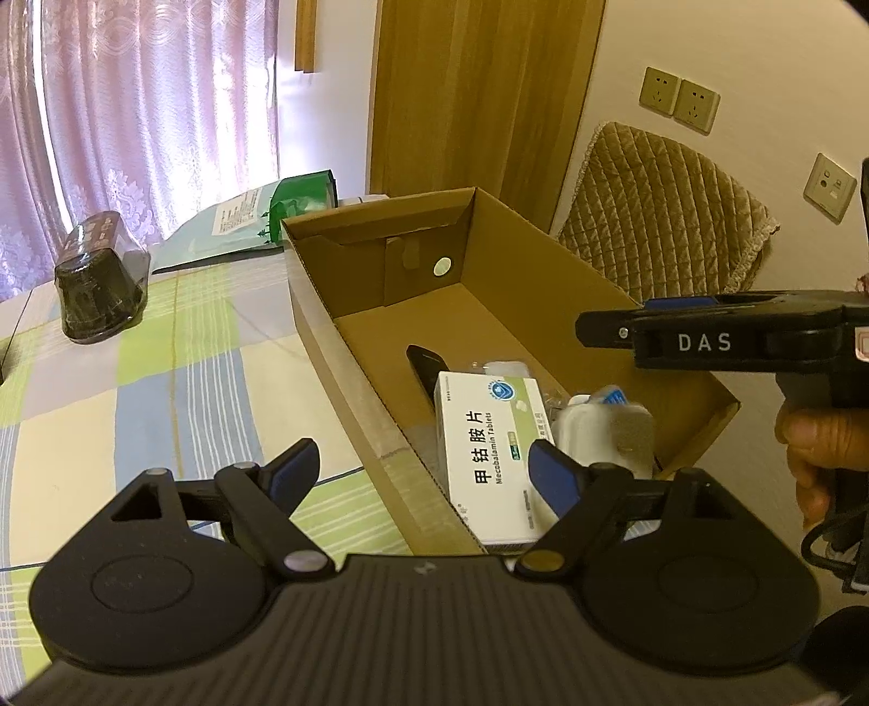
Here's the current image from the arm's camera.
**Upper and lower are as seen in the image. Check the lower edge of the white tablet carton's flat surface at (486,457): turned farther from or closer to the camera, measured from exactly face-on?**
Closer.

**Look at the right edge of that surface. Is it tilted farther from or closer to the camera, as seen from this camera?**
Farther.

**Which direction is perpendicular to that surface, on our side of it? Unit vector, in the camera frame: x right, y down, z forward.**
[0.16, -0.74, -0.65]

